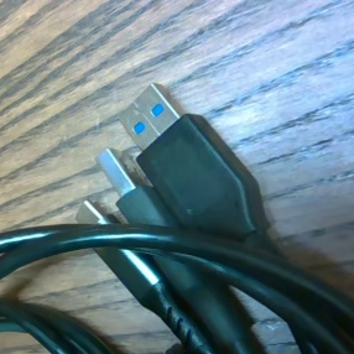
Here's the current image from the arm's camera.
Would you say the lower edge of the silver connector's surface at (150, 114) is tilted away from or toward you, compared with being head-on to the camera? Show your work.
Normal (right, down, forward): x=-0.23, y=-0.12, z=-0.97
Result: Toward me

